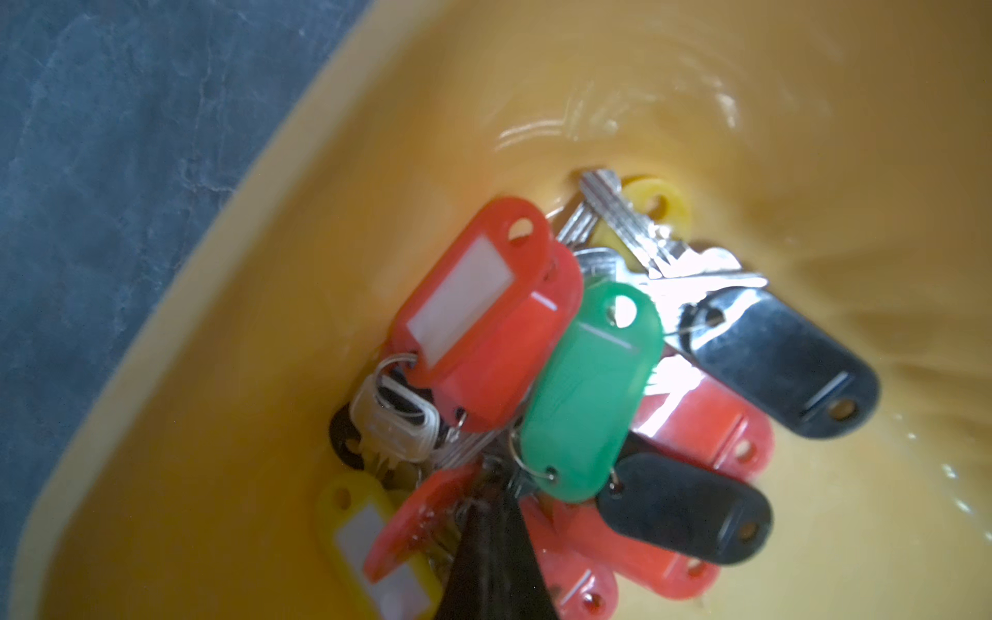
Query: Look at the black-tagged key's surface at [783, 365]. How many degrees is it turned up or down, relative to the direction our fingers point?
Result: Up by 17 degrees.
